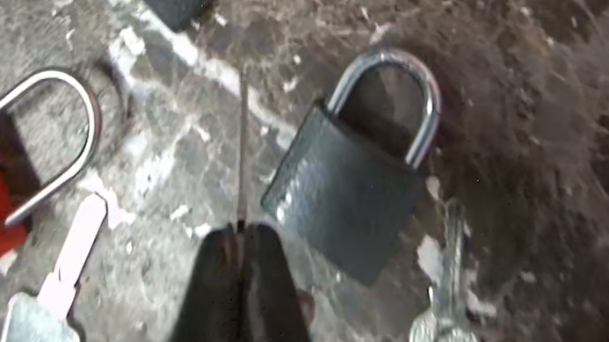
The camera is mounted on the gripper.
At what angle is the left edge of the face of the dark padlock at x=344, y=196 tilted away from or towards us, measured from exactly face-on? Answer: away from us by 3 deg
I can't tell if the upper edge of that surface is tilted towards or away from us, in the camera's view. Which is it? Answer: towards us
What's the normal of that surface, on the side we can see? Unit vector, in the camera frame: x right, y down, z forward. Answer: (-0.11, 0.22, -0.97)
